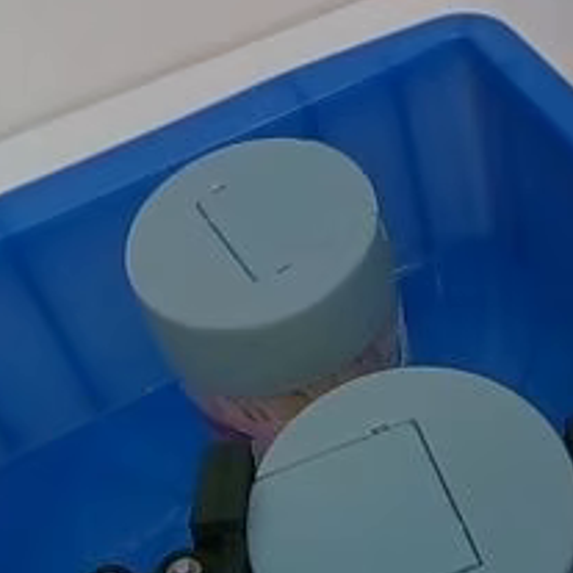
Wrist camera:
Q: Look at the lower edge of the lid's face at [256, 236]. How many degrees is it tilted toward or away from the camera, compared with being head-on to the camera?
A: toward by 37 deg
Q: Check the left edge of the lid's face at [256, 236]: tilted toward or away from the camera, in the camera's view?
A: away
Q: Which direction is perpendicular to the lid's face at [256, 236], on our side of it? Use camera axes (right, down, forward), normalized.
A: [-0.16, -0.56, -0.81]
